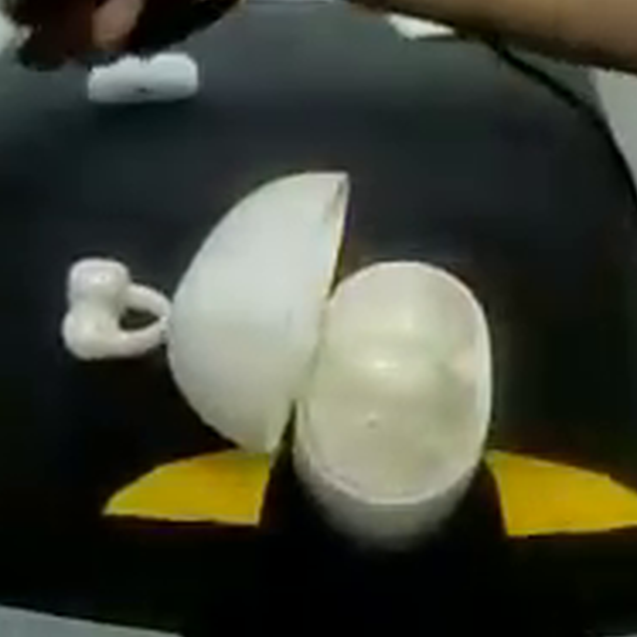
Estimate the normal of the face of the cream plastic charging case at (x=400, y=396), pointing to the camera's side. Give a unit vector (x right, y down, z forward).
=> [0.09, -0.56, -0.82]
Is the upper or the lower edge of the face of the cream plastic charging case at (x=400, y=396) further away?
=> the upper edge
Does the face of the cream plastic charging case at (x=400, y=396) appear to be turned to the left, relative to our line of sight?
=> no
